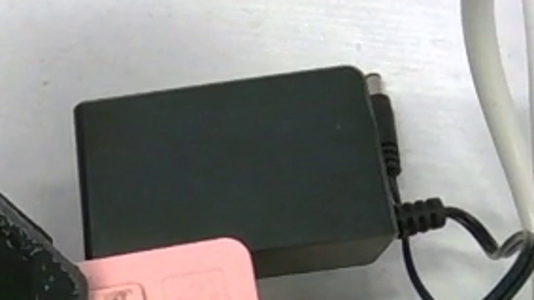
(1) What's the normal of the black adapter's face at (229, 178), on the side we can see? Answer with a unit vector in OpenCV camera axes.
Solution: [0.04, -0.45, -0.89]
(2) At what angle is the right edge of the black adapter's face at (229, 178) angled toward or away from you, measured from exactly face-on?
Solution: 0°
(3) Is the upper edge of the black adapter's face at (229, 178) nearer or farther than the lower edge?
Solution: Farther
